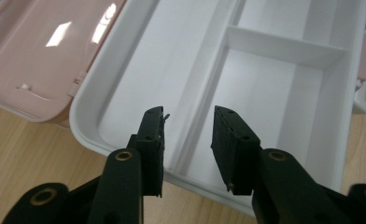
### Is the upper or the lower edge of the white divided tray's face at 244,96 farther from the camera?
the upper edge

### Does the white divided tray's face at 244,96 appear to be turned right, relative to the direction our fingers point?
nope

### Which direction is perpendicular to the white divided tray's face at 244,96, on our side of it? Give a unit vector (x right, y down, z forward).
x=-0.06, y=-0.30, z=-0.95

